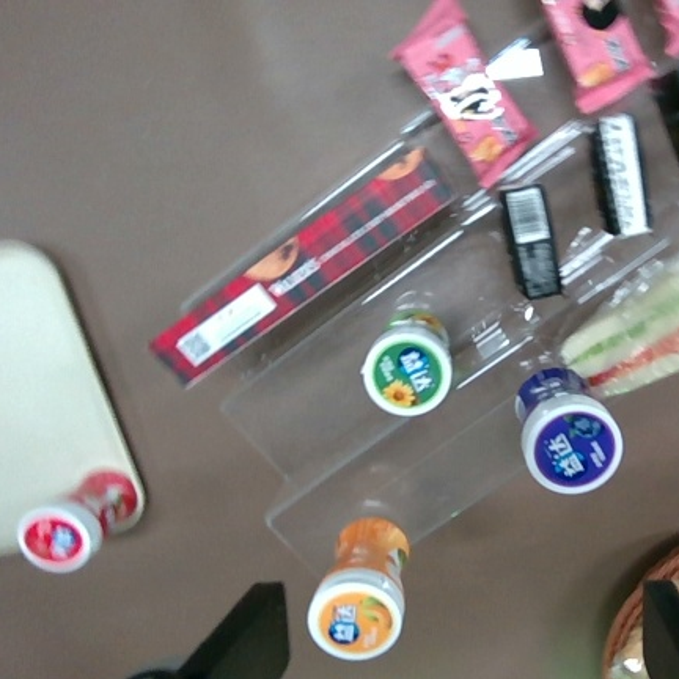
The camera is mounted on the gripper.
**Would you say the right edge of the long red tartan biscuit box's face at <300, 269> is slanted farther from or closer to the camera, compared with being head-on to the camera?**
closer to the camera

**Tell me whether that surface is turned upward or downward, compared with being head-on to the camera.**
downward

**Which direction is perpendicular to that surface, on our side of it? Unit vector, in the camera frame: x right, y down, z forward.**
(-0.15, 0.27, -0.95)

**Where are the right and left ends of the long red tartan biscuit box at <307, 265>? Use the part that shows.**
<438, 171> and <167, 366>

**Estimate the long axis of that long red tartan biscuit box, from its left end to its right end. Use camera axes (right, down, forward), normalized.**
(0.78, -0.56, -0.28)

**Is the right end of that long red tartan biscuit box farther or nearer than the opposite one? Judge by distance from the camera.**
nearer

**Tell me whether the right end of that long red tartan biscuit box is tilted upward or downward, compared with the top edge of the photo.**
upward

